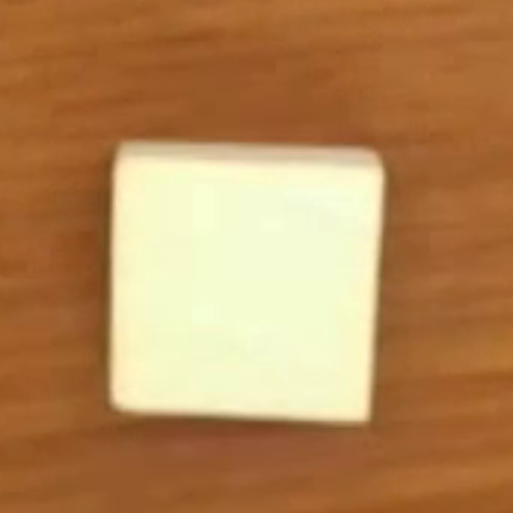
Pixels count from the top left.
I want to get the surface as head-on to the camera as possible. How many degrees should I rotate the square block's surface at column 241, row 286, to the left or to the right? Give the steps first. Normal (right, down, forward): [-0.06, 0.18, -0.98]
Result: turn it 4° to the right
